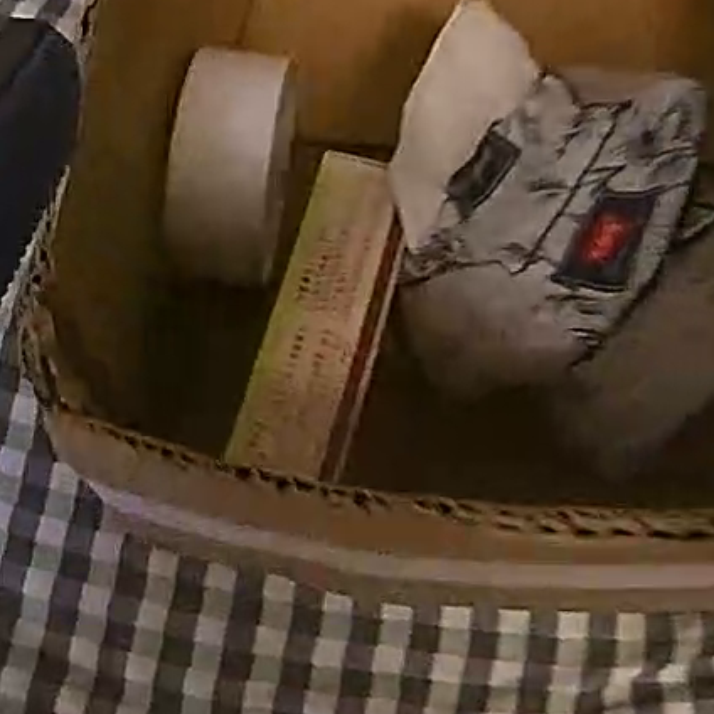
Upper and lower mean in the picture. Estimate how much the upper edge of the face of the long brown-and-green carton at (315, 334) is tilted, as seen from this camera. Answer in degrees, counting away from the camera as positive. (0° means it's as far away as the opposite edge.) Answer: 18
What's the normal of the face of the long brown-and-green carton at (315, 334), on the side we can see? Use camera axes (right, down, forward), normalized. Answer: (0.05, -0.29, -0.96)
